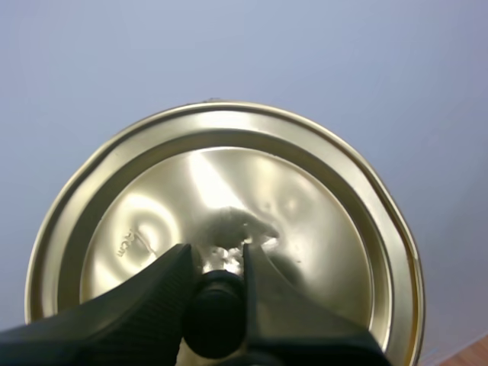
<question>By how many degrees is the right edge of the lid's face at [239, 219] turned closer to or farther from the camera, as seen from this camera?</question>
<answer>2 deg closer</answer>
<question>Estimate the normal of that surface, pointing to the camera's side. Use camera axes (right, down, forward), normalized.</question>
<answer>x=-0.03, y=0.01, z=-1.00</answer>
